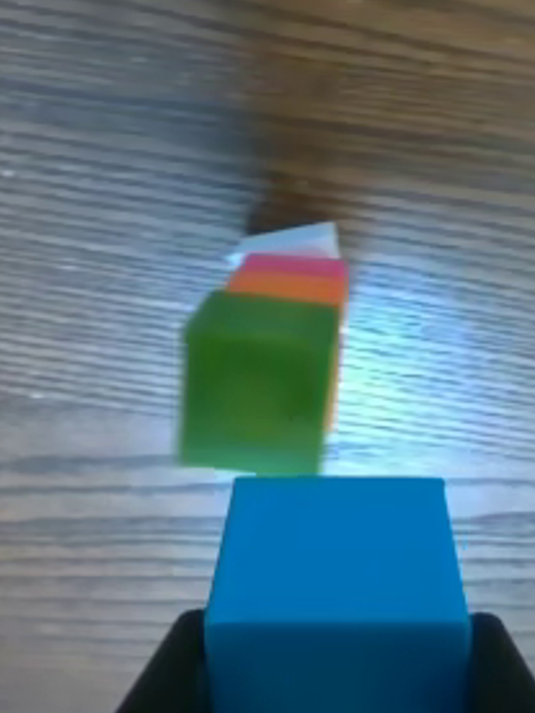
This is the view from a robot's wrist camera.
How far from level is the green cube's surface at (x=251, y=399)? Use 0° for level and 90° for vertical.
4°
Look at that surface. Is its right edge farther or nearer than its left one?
nearer
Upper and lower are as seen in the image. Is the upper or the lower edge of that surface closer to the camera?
upper
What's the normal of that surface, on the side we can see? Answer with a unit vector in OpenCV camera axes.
x=-0.16, y=0.25, z=-0.95
